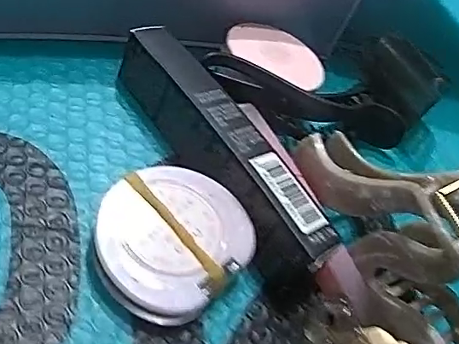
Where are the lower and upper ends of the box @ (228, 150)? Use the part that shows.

(322, 270) and (127, 36)

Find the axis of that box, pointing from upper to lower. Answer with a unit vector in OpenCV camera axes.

x=0.59, y=0.72, z=-0.37

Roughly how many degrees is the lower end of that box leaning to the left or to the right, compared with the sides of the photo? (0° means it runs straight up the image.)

right by 40 degrees

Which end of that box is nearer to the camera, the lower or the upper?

lower

